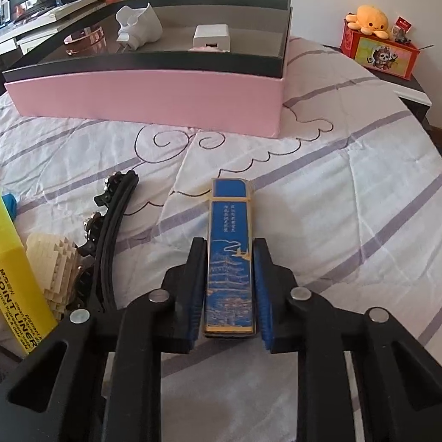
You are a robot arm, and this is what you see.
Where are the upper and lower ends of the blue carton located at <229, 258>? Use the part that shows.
<229, 178> and <229, 338>

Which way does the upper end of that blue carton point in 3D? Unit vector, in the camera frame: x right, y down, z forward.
[0.02, -0.77, 0.64]

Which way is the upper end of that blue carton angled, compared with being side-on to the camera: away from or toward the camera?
away

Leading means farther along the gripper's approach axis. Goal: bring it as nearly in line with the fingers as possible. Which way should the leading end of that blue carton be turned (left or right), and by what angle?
0°

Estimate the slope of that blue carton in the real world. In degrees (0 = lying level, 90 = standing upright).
8°

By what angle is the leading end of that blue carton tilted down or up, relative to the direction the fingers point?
27° up

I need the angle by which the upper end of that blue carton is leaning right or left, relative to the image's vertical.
0°

